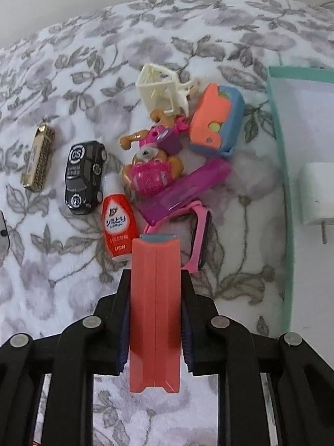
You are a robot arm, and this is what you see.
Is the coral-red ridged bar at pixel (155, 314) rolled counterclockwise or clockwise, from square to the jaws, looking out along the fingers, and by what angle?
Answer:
0°
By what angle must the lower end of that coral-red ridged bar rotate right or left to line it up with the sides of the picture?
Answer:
0°
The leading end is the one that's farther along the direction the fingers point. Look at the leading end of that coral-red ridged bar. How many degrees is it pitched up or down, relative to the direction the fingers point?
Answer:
up by 59°
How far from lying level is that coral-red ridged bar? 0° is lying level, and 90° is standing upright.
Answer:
0°
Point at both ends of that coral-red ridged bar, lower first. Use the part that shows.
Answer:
(155, 393) and (155, 234)
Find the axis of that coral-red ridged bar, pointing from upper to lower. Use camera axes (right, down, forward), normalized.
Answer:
(0.01, 0.97, -0.24)
